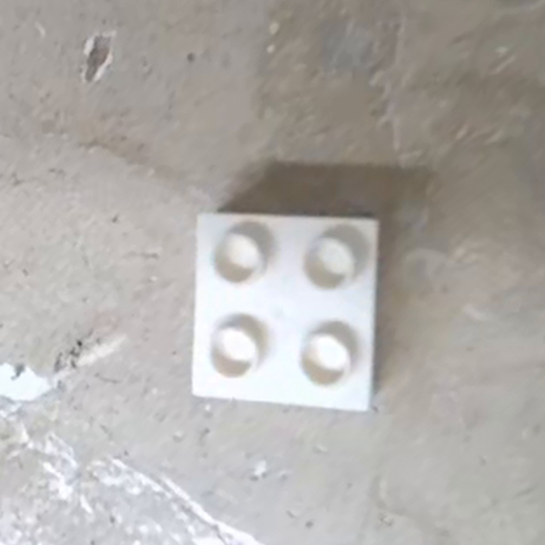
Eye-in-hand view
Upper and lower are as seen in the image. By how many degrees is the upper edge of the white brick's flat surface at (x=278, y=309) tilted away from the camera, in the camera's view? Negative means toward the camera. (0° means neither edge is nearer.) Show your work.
Normal (right, down, forward): [-0.11, 0.01, -0.99]
Result: -2
